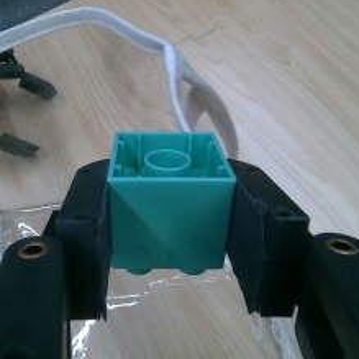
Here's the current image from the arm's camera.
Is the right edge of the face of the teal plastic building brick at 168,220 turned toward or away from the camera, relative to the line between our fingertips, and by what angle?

toward by 1 degree

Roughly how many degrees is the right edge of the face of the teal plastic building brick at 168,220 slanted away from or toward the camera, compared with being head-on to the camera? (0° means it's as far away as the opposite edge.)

away by 5 degrees

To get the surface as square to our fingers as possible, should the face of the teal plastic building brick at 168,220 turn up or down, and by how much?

turn it up by 1 degree

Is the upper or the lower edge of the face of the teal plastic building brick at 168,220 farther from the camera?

lower

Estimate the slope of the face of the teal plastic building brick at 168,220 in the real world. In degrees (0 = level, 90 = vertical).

46 degrees

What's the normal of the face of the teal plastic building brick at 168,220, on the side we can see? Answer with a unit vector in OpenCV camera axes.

(0.10, 0.37, -0.92)

